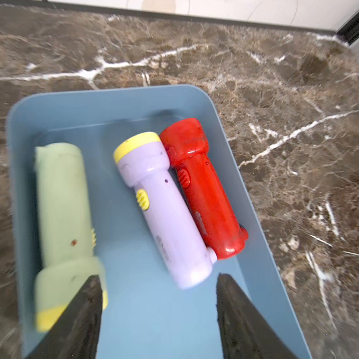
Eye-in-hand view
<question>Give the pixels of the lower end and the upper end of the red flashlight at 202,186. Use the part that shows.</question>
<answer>228,257 and 178,121</answer>
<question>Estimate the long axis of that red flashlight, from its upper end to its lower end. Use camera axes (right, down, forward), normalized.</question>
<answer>x=0.35, y=0.93, z=-0.08</answer>
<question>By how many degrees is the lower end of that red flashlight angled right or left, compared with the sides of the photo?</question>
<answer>20 degrees right</answer>
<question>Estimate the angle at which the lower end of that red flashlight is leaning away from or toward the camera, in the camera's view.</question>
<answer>1 degree toward</answer>
